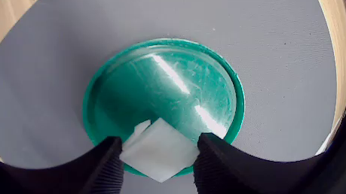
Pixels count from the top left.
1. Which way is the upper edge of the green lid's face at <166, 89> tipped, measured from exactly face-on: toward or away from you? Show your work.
Normal (right, down, forward): x=0.13, y=0.25, z=-0.96
Result: Toward me
